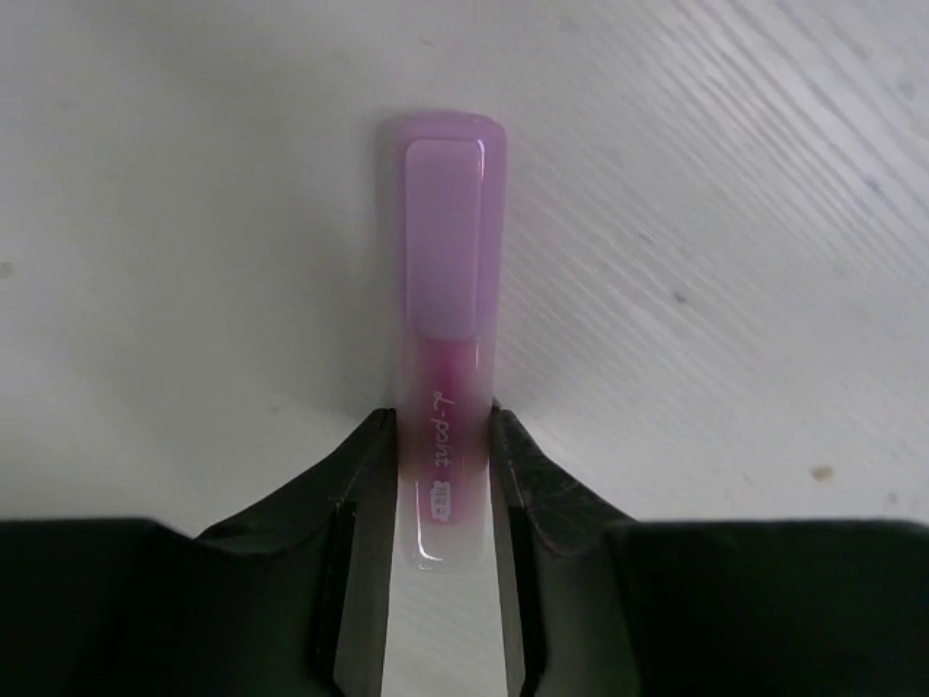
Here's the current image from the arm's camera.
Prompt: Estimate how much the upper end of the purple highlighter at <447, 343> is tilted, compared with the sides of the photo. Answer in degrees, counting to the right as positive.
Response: 1

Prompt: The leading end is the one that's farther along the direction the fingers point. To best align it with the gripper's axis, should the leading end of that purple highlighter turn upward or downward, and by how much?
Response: Turn it 63 deg downward

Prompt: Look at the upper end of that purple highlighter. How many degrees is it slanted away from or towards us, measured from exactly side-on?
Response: 27 deg towards us

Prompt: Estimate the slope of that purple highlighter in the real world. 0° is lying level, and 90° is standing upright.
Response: 0 deg

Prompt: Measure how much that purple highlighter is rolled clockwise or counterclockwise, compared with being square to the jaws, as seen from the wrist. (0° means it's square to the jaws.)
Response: 2 deg clockwise

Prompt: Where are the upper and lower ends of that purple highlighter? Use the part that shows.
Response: <451, 113> and <444, 570>

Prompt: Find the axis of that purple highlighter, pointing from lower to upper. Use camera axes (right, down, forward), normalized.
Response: [0.03, -0.92, -0.39]

